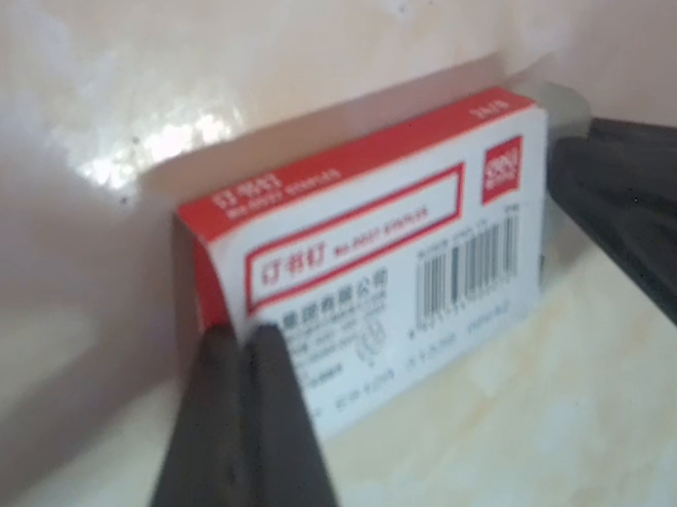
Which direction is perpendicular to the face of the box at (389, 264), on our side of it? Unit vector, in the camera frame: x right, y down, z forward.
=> [0.63, 0.40, -0.67]
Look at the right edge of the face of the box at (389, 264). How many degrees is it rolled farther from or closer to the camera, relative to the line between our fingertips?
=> farther from the camera by 31°
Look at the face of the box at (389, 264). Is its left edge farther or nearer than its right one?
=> nearer
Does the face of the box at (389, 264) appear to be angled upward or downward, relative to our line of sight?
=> downward
